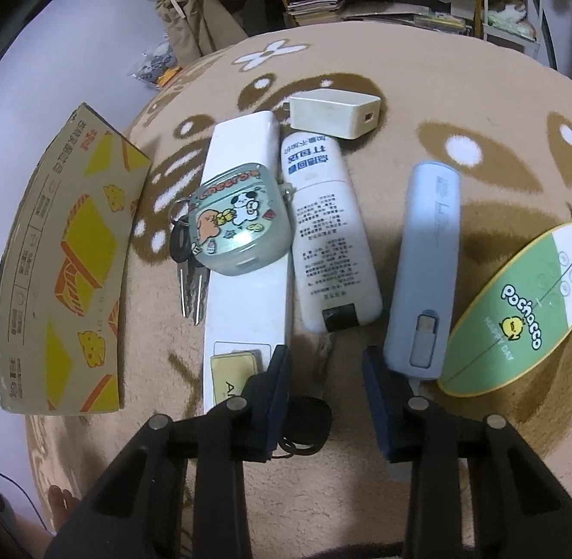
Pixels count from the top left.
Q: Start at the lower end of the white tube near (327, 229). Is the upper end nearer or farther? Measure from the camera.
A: Farther.
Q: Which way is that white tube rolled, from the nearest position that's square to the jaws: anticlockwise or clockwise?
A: Anticlockwise.
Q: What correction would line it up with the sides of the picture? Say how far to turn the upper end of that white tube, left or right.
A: Turn it right by 11 degrees.
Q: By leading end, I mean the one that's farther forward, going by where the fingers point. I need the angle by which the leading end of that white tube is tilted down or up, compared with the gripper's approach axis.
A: Up by 61 degrees.
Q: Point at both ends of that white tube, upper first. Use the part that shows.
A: (307, 130) and (345, 330)
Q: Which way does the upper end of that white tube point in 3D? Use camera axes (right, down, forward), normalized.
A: (-0.12, -0.95, 0.29)
